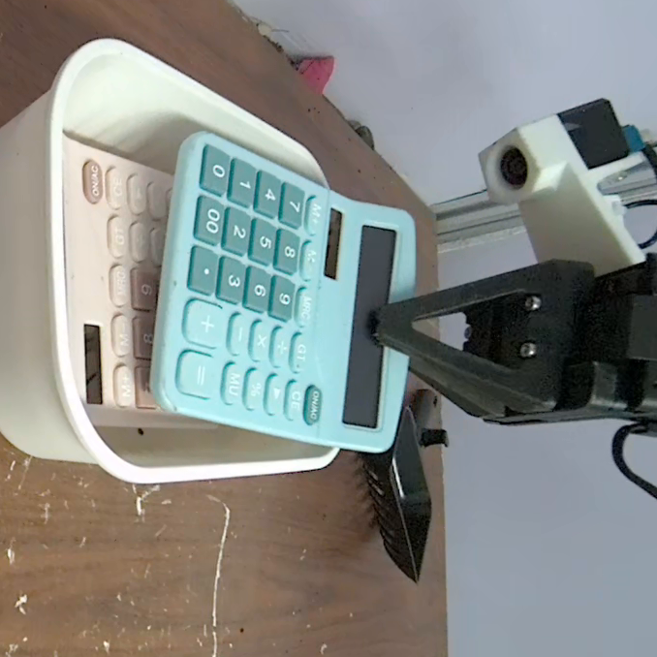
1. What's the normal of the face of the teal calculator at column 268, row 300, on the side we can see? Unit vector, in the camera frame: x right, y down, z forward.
[0.80, -0.05, -0.60]
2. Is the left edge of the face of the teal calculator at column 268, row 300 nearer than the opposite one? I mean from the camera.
yep
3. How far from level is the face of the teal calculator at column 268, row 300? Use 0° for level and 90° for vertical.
16°
